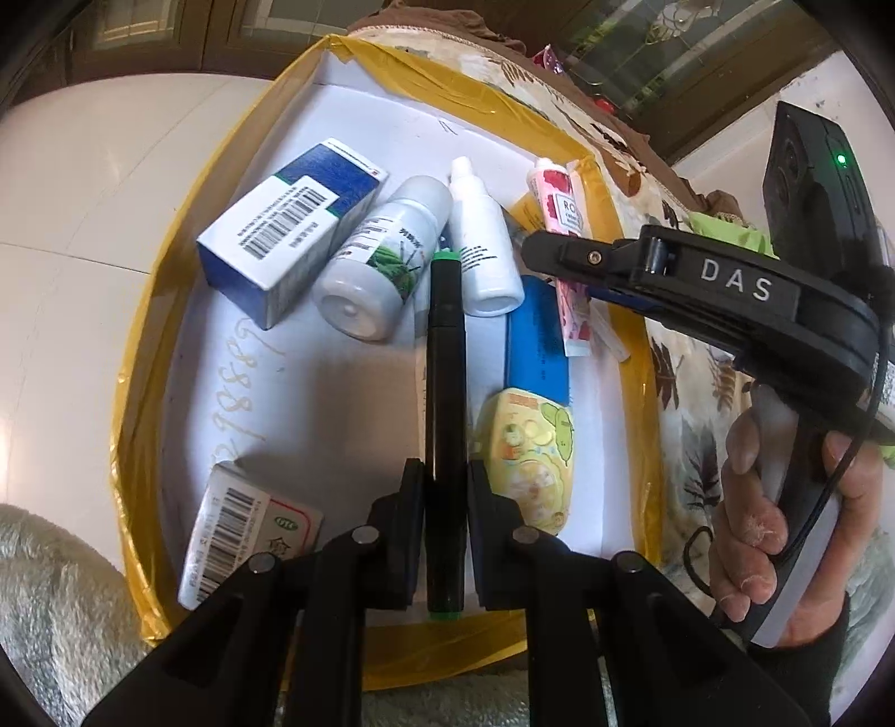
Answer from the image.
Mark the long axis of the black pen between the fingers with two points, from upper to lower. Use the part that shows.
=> x=446, y=250 and x=446, y=617
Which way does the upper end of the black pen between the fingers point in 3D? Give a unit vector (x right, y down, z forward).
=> [0.00, -0.96, 0.29]
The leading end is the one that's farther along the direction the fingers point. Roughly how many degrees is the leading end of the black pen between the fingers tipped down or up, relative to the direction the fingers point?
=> Up by 60°.
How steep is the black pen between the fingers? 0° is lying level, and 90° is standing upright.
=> 1°.
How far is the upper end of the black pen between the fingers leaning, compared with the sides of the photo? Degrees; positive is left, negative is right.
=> 0
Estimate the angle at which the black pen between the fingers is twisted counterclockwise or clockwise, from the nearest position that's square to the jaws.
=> 0°.
